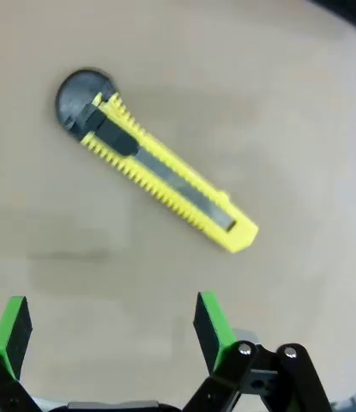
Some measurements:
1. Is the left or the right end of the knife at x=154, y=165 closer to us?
the left end
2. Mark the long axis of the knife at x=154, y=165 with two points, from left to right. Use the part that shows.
x=58, y=87 and x=246, y=248
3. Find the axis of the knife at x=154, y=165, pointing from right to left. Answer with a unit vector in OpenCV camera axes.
(-0.71, -0.61, -0.36)
